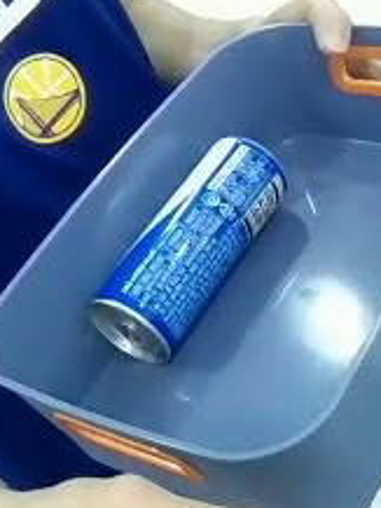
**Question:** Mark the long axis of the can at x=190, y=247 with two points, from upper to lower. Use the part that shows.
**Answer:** x=261, y=146 and x=122, y=351

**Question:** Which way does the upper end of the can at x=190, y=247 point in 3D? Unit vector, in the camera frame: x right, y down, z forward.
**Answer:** (0.50, -0.76, 0.42)

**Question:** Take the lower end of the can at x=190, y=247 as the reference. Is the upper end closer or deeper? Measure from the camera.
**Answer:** deeper

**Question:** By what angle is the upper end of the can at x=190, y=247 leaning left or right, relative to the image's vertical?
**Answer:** 34° right

